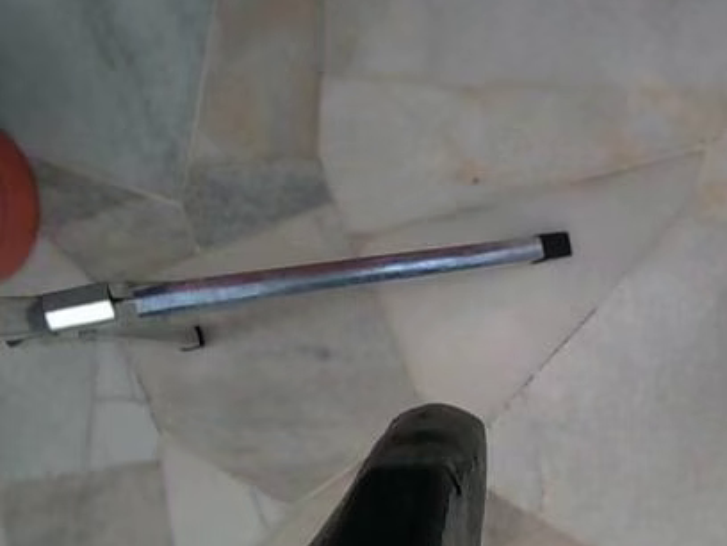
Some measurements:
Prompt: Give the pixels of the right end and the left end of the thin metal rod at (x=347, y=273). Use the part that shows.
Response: (x=546, y=245) and (x=118, y=306)

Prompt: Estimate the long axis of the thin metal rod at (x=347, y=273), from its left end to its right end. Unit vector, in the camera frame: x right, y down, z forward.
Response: (0.90, -0.15, 0.40)

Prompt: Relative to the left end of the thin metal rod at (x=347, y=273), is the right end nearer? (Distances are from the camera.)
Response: no

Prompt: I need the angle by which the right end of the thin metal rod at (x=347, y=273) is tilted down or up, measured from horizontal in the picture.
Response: up by 8°

